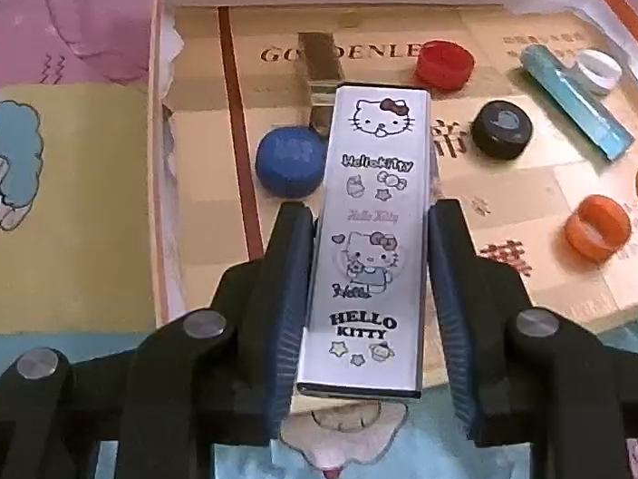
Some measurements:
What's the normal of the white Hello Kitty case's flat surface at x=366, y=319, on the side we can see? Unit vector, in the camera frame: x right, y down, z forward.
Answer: [0.04, -0.31, -0.95]
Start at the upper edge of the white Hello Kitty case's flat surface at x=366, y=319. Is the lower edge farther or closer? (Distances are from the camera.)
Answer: closer
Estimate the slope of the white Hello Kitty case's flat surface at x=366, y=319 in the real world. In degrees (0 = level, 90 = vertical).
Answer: 12°
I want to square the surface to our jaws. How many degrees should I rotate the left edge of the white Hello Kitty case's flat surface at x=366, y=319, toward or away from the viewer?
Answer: turn it away from the viewer by 6°
